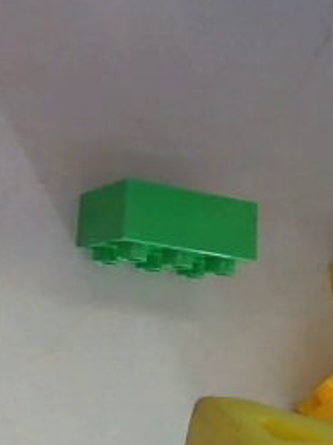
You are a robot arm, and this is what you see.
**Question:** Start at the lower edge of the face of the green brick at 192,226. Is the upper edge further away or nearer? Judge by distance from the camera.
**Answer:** Further away

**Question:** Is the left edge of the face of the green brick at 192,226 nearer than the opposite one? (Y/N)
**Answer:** Y

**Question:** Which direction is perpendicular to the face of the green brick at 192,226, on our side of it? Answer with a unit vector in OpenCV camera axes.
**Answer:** (0.53, -0.13, -0.84)

